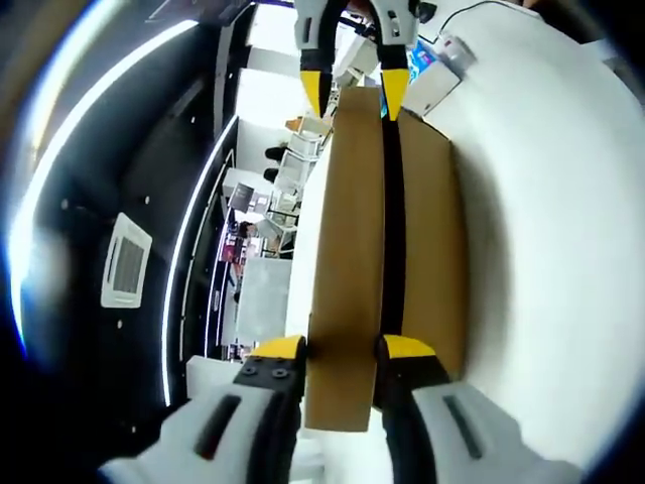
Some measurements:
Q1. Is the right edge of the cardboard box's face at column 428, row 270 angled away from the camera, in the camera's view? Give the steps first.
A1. Normal (right, down, forward): [0.34, -0.15, -0.93]
Result: Yes.

